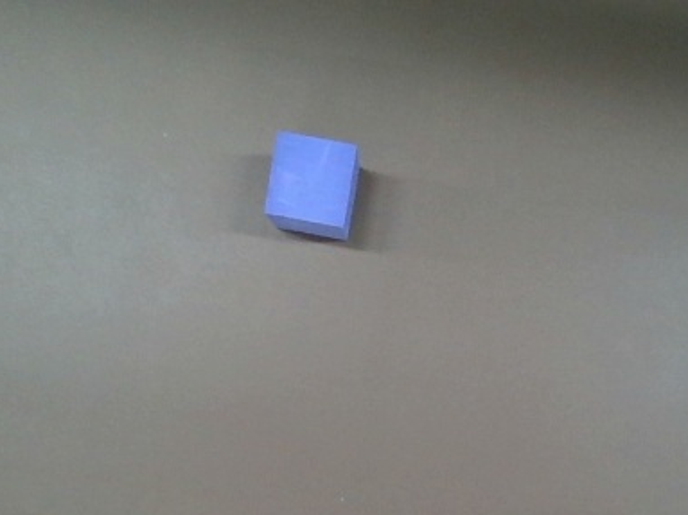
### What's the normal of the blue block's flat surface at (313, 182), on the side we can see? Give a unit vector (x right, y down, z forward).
(-0.06, -0.12, -0.99)

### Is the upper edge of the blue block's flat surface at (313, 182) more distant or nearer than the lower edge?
More distant.

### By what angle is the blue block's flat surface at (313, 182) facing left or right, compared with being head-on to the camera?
Left by 6 degrees.

